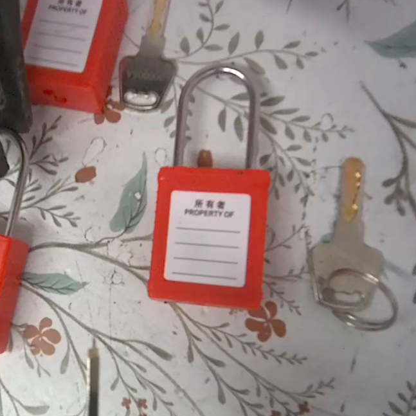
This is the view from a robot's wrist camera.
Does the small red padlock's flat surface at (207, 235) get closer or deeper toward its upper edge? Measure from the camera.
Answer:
Deeper
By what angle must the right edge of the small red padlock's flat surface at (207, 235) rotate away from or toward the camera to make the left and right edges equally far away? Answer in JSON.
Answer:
{"turn": "toward", "degrees": 1}
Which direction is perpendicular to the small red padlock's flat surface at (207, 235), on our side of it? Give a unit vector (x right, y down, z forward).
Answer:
(0.02, -0.24, -0.97)
